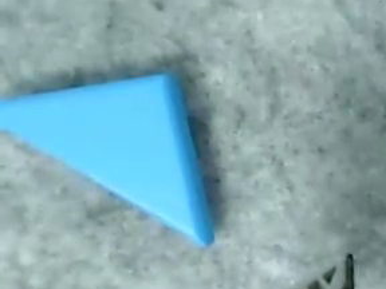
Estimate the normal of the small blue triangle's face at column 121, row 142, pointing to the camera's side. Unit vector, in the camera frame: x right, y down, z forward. (-0.32, 0.14, -0.94)
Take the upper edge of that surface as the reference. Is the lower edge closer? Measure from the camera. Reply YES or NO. NO
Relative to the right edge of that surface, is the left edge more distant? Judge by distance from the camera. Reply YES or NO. YES
